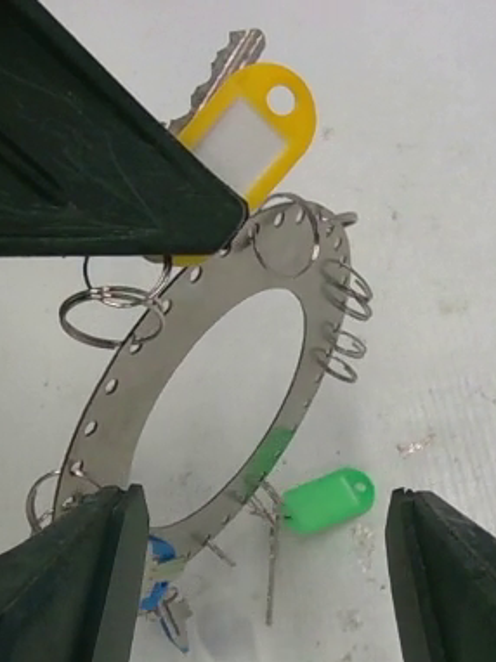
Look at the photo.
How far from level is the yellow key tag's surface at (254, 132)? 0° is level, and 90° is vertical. 38°
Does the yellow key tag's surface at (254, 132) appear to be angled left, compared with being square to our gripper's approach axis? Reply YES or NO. NO
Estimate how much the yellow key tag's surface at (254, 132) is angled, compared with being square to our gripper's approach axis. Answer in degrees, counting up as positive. 42
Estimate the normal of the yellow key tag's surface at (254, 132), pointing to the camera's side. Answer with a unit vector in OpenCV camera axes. [0.19, 0.03, -0.98]
